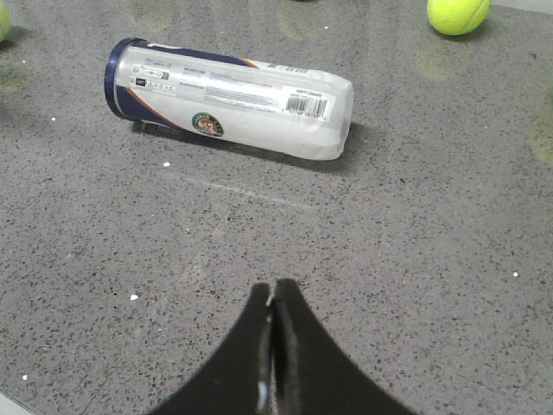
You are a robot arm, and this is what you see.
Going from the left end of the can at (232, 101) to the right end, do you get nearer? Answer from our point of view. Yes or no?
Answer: yes
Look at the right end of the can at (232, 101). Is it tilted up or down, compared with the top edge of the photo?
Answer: down
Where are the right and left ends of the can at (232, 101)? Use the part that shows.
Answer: (350, 125) and (105, 74)
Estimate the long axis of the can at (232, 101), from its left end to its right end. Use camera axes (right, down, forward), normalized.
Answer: [0.95, 0.25, -0.21]
